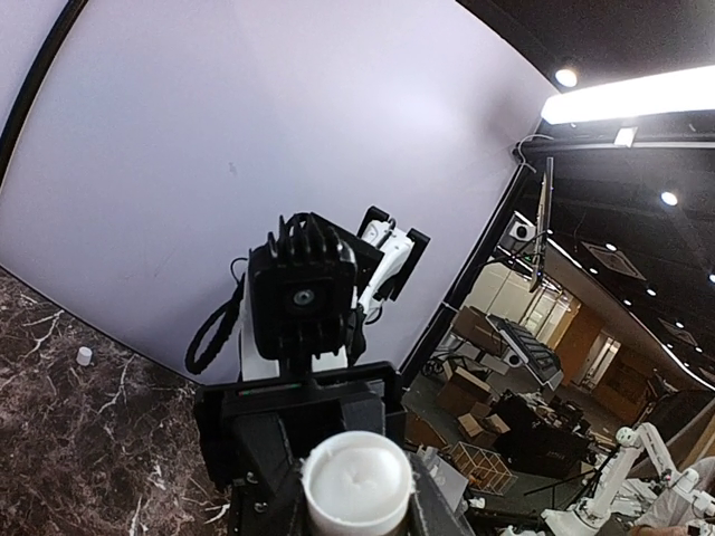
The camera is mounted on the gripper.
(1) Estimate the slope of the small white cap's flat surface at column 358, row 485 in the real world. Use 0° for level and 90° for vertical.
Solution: 52°.
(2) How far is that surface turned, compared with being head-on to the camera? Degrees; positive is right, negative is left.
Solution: -1
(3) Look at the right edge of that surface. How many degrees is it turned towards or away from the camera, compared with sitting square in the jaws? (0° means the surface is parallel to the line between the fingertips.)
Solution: 1° towards.
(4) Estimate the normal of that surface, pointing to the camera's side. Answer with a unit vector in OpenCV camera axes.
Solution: [-0.02, -0.63, -0.78]
